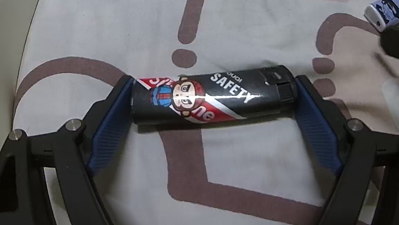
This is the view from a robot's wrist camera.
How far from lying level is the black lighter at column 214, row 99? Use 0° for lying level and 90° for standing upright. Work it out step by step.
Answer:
Ends: right column 296, row 88; left column 131, row 102
Axis, left to right (right, down, forward): [1.00, -0.07, -0.04]
Up: [-0.07, -0.29, -0.95]
Result: 1 deg
